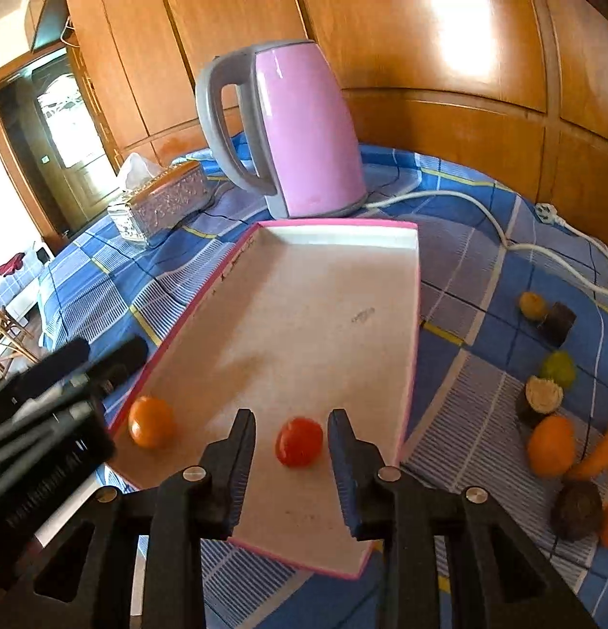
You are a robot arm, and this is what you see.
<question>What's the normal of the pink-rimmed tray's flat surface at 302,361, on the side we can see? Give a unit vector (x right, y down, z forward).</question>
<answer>x=-0.18, y=-0.70, z=-0.70</answer>
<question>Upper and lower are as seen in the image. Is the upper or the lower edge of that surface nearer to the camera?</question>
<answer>The lower edge</answer>
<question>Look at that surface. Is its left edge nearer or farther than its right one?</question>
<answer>Farther</answer>
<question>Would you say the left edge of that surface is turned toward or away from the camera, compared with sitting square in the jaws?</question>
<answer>Away from the camera</answer>
